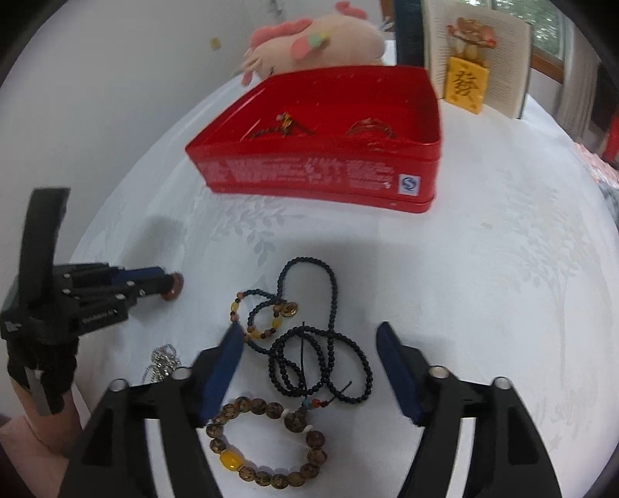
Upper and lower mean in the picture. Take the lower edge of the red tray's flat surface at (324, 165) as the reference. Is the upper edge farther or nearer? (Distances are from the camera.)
nearer

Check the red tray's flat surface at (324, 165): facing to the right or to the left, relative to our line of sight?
left

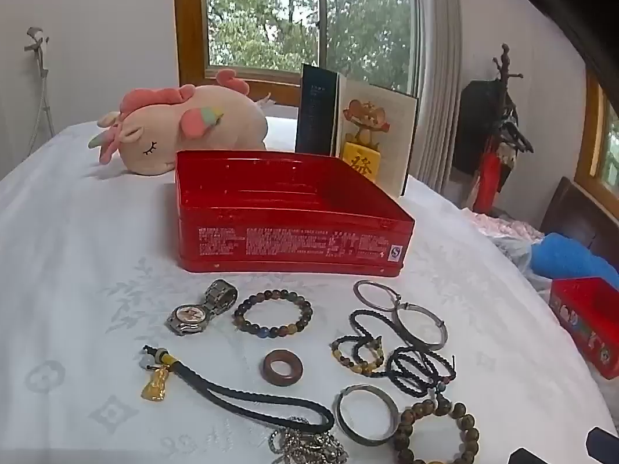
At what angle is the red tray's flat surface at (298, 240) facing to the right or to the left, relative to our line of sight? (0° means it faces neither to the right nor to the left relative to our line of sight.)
right by 18 degrees

